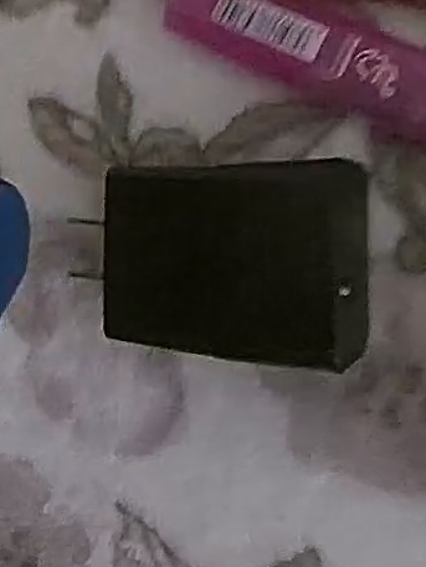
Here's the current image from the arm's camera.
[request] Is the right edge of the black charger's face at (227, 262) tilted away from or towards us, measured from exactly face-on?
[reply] towards
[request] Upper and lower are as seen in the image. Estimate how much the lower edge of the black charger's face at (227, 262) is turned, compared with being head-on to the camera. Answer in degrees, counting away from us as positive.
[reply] 2
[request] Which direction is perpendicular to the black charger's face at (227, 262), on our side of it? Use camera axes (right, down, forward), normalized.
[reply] (-0.41, 0.06, -0.91)
